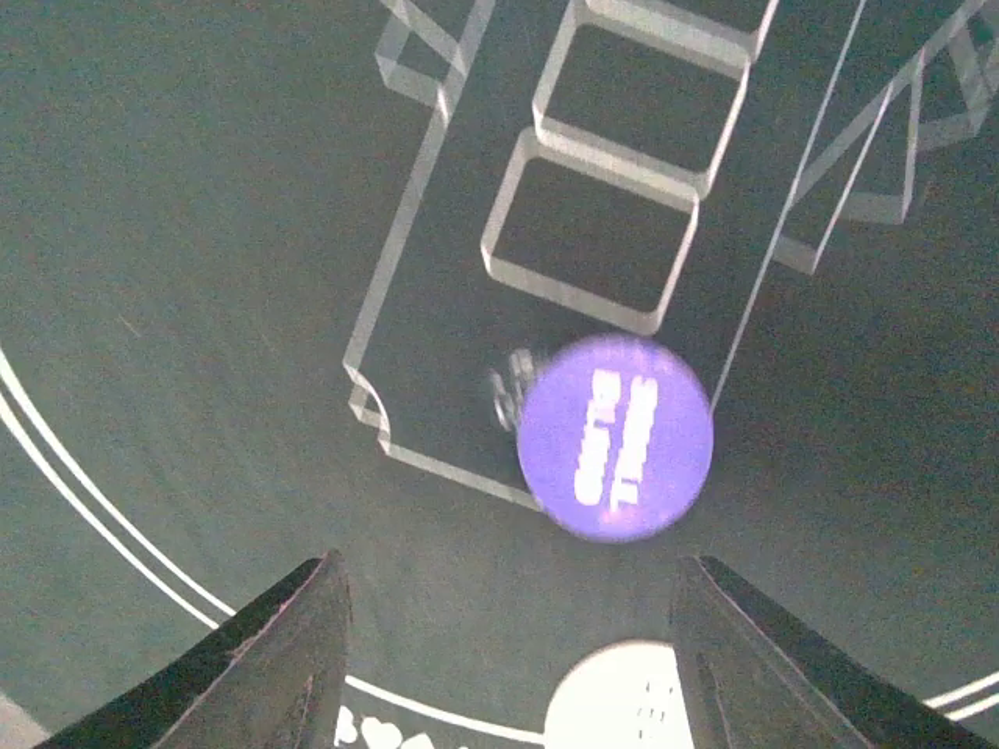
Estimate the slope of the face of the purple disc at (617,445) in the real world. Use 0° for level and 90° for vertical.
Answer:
2 deg
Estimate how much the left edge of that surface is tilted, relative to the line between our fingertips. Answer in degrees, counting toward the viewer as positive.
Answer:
0
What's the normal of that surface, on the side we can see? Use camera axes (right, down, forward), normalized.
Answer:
[-0.01, 0.01, -1.00]
